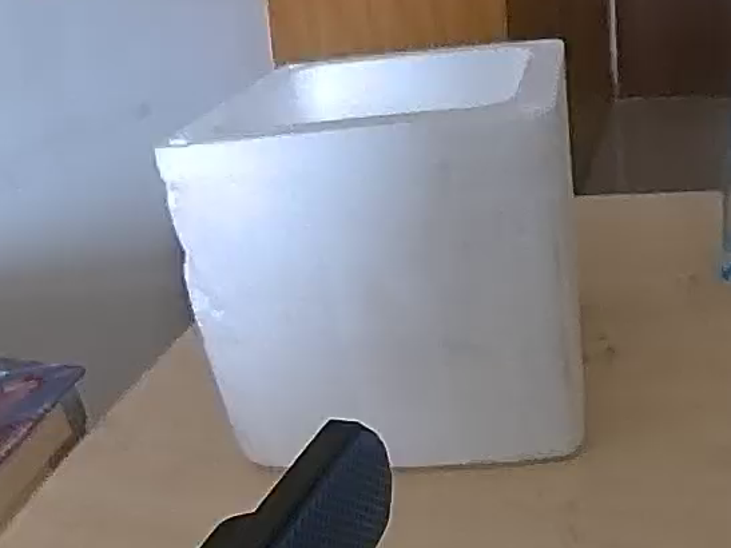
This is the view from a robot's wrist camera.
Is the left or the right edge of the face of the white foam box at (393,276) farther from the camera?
left
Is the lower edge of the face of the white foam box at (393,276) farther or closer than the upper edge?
farther
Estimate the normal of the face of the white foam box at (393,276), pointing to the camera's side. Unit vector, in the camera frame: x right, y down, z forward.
x=-0.24, y=0.42, z=-0.88
